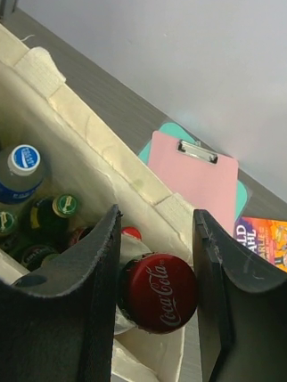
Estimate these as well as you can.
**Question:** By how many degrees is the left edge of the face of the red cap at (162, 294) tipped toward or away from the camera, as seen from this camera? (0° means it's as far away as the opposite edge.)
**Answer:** 7 deg toward

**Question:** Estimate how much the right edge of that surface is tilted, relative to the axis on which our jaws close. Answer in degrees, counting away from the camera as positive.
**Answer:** 8

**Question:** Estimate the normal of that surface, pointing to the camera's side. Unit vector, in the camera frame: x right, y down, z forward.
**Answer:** x=0.07, y=-0.11, z=-0.99

